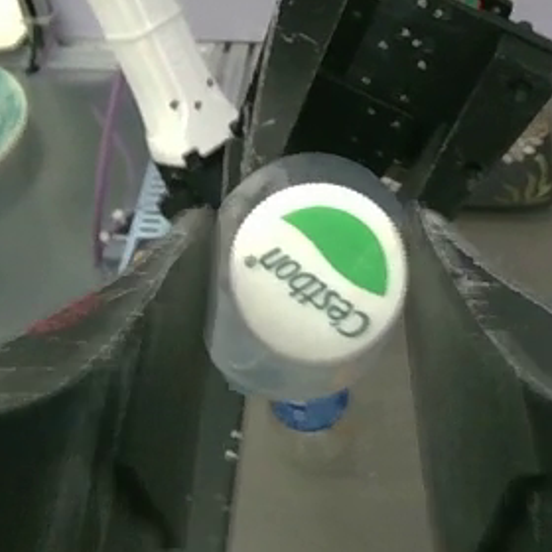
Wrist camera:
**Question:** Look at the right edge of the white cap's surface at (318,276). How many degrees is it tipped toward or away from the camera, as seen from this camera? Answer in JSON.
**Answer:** {"direction": "none", "degrees": 0}

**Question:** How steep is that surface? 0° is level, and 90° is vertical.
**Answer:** 37 degrees.

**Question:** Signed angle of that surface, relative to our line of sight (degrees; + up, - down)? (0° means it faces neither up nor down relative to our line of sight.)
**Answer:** -3

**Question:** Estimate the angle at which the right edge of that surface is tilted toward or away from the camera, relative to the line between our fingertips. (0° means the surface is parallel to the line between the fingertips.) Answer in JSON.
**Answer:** {"direction": "none", "degrees": 0}

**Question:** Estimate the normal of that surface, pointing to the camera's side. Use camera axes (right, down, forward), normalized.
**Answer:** x=-0.06, y=0.06, z=-1.00

